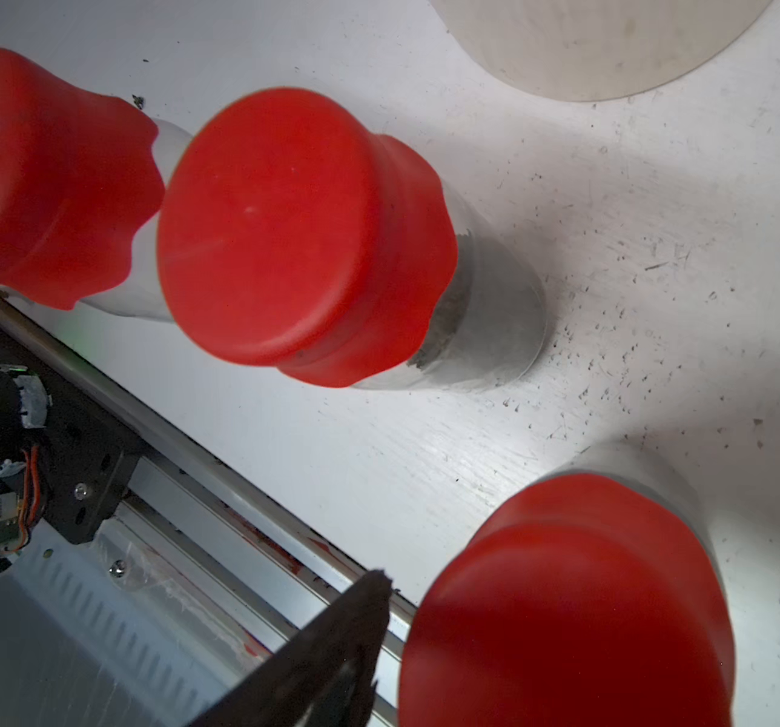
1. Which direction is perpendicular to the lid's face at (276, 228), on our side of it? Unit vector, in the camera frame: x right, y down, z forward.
x=-0.59, y=-0.06, z=-0.81
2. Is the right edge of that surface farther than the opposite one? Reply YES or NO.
NO
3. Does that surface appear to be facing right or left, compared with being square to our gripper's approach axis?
left
